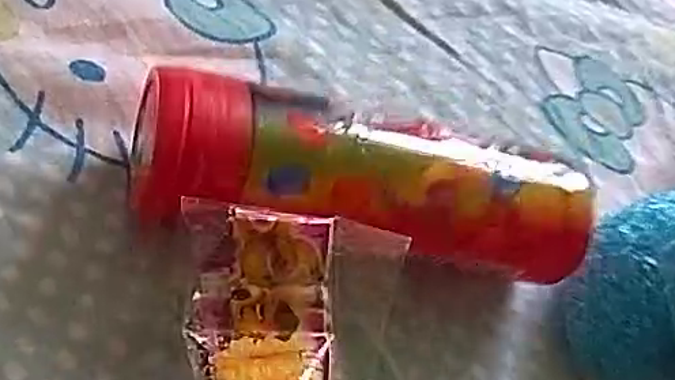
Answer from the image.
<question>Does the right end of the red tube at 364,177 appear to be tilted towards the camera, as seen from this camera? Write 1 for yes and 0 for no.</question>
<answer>0</answer>
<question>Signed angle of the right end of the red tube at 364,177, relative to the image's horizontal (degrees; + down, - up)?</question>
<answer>15</answer>
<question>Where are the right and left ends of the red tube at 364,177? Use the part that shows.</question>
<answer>591,239 and 135,121</answer>
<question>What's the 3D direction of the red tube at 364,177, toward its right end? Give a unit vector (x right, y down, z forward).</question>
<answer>(0.91, 0.23, 0.35)</answer>
